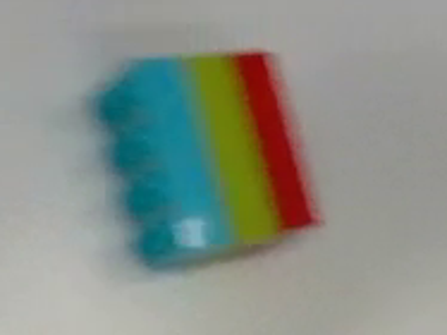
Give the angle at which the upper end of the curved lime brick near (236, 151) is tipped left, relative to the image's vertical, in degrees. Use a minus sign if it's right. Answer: 14
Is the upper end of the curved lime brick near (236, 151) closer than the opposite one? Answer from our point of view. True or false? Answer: false
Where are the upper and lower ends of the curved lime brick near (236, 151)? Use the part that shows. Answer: (212, 53) and (258, 242)
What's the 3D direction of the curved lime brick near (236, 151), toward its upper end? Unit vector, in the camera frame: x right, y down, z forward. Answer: x=-0.23, y=-0.96, z=0.17
